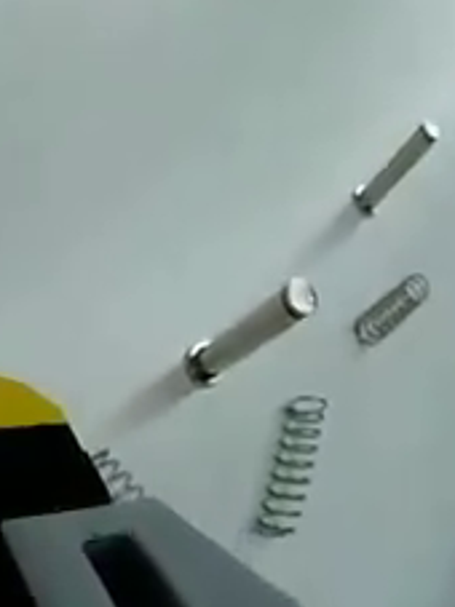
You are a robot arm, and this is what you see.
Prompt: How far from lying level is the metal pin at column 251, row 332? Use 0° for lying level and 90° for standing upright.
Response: 89°

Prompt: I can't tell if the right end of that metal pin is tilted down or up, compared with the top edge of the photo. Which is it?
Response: up

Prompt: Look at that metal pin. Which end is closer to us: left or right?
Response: right

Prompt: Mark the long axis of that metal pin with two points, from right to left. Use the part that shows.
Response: column 313, row 287 and column 187, row 373

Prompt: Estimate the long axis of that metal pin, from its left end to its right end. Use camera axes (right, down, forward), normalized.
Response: [0.52, -0.39, -0.76]

